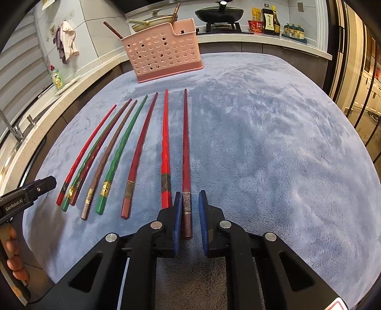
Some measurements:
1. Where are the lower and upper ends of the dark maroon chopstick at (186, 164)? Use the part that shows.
(187, 239) and (185, 89)
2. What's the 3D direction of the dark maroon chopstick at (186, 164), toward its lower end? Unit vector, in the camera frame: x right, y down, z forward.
[0.03, 0.76, -0.65]
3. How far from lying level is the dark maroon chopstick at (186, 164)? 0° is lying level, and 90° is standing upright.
0°
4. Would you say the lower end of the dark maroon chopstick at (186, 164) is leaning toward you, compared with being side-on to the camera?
yes
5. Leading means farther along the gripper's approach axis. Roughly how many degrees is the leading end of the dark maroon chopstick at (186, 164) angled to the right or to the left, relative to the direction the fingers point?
2° left
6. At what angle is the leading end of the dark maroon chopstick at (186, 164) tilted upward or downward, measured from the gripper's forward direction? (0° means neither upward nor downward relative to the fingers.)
37° up
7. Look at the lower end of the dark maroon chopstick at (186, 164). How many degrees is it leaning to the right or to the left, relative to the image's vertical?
1° right
